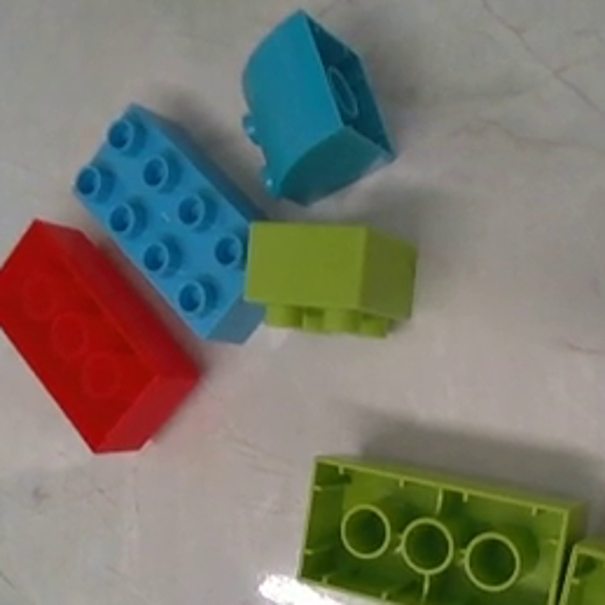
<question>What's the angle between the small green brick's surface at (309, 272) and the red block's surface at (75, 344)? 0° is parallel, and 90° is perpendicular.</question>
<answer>4 deg</answer>
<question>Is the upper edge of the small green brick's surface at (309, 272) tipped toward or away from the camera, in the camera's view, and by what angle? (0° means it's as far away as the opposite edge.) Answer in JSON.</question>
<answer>{"direction": "away", "degrees": 8}</answer>
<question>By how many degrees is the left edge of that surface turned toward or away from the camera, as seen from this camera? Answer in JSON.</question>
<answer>{"direction": "away", "degrees": 29}</answer>
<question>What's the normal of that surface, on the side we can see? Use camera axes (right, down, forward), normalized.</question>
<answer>x=-0.49, y=-0.09, z=-0.87</answer>
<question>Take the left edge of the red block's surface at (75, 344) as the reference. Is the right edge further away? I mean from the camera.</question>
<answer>Nope</answer>
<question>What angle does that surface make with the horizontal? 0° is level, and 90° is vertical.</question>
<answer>3 deg</answer>
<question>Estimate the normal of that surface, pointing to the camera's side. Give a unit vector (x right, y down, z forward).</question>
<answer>x=-0.44, y=-0.12, z=-0.89</answer>
